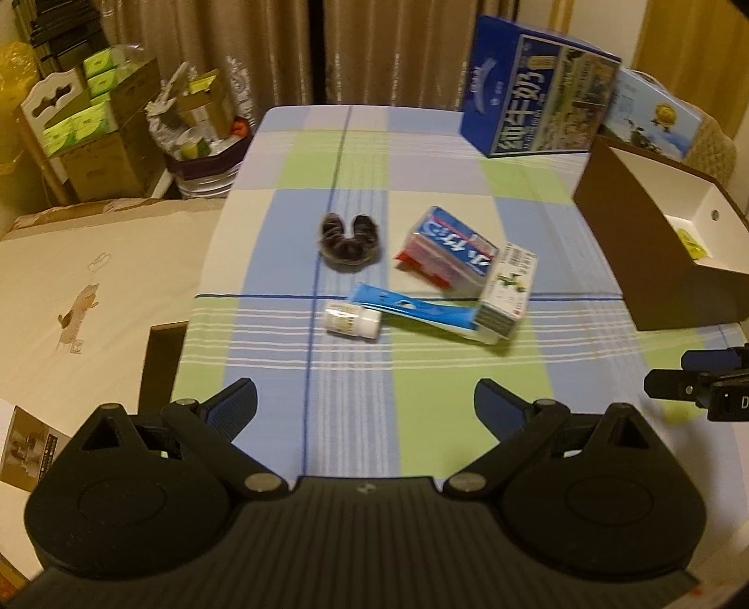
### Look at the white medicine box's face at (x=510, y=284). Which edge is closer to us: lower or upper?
lower

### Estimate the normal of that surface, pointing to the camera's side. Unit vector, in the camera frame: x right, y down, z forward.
[0.16, -0.73, -0.67]

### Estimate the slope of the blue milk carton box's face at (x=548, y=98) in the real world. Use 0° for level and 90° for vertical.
89°

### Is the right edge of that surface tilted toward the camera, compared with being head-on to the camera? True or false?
false

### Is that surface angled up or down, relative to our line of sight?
down

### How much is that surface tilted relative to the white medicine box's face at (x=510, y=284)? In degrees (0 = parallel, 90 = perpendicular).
80°

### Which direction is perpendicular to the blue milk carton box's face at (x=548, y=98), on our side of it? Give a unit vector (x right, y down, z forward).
[0.36, 0.78, -0.51]

